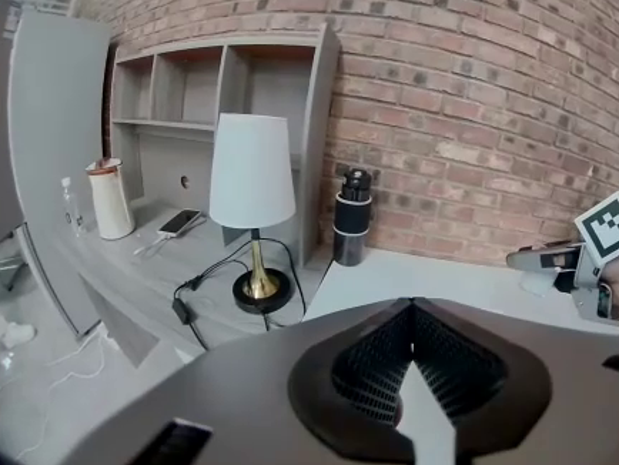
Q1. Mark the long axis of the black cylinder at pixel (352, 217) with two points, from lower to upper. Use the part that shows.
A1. (346, 265) and (359, 169)

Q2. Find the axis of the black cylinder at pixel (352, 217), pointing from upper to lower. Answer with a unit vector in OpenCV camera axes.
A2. x=-0.04, y=0.89, z=0.45

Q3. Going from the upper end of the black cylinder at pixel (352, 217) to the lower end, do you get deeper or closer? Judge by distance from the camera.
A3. Deeper

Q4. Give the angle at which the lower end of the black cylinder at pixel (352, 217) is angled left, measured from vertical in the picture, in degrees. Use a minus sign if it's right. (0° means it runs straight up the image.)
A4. 7

